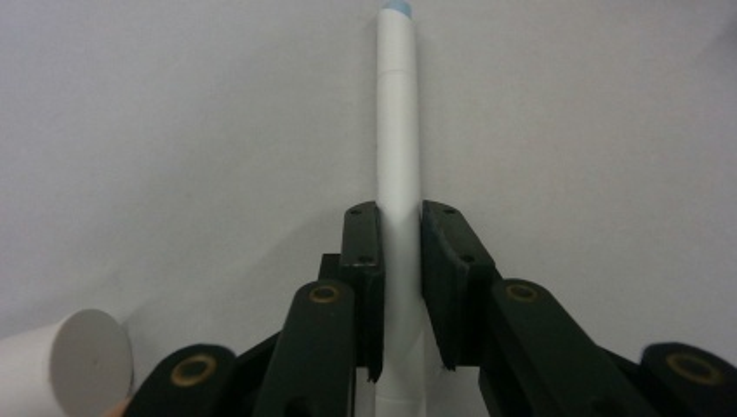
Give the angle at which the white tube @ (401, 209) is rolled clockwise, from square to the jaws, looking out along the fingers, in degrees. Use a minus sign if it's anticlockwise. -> 0
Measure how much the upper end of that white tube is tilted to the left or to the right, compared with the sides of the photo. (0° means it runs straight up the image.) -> Left by 2 degrees
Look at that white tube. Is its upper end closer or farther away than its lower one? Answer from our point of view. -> Farther away
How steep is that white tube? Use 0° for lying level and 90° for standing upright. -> 2 degrees
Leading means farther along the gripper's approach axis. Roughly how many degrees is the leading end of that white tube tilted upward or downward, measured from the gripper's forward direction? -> Up by 54 degrees
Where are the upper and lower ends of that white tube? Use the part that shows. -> (395, 2) and (407, 416)
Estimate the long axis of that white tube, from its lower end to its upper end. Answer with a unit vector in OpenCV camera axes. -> x=0.00, y=-0.95, z=0.31
